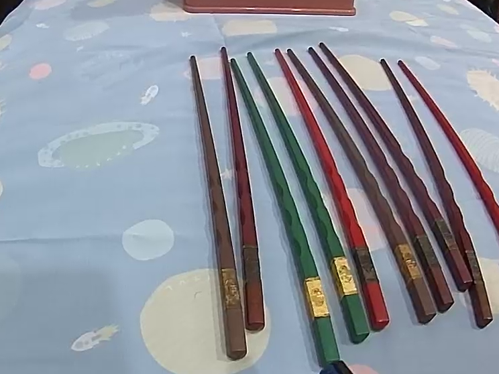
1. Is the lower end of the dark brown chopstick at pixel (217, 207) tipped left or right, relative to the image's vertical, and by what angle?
9 degrees right
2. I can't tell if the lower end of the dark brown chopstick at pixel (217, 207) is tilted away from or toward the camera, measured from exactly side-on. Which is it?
Toward
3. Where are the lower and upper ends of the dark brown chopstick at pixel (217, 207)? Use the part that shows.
(237, 359) and (191, 57)
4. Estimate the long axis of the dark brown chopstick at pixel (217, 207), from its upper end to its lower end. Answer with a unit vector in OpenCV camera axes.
(0.16, 0.70, -0.70)
